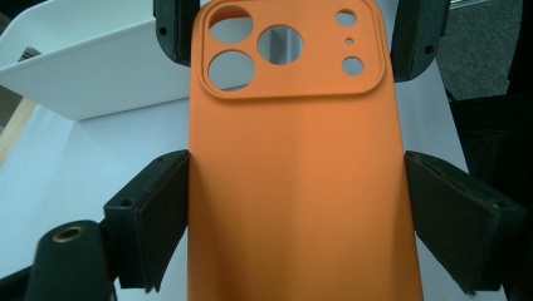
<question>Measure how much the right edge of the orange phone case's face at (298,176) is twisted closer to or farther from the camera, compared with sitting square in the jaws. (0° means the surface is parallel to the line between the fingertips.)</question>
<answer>1 degree closer to the camera</answer>
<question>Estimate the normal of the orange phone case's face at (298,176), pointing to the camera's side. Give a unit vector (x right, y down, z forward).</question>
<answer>[-0.02, -0.19, -0.98]</answer>
